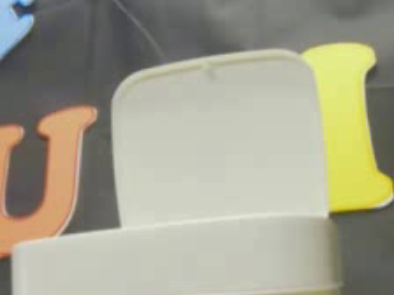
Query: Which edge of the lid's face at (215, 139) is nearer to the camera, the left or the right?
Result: right
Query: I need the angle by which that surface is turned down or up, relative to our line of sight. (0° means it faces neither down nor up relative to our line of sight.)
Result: up by 15°
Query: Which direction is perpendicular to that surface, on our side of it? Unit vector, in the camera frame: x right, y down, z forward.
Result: [-0.30, -0.23, -0.92]
